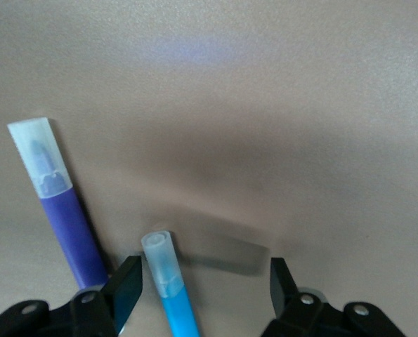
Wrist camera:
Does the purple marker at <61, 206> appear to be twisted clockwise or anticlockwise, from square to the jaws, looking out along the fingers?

anticlockwise

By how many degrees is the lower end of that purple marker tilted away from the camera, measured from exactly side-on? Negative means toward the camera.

16

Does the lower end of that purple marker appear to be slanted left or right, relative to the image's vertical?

right

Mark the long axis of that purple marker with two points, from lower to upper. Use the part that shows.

<94, 288> and <26, 120>

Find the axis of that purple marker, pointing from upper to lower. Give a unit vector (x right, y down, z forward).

[0.20, 0.94, 0.28]

